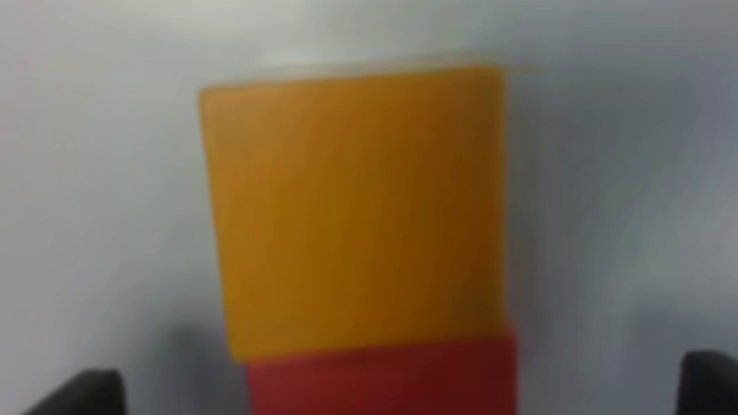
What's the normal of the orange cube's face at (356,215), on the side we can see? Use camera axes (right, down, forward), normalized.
x=0.05, y=0.26, z=-0.96
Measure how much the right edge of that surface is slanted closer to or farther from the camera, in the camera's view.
2 degrees farther.
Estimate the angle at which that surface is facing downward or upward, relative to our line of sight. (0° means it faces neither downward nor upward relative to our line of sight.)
16 degrees down.
